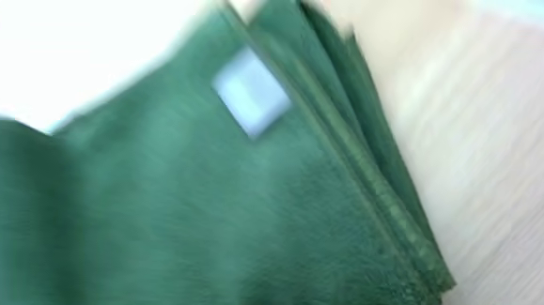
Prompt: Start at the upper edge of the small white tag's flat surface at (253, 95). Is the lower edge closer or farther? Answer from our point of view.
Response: closer

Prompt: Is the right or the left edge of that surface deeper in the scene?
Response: the left edge

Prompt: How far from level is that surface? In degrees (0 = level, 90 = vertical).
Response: 15 degrees

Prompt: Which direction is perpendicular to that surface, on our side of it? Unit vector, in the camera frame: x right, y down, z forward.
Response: (-0.45, -0.25, -0.86)

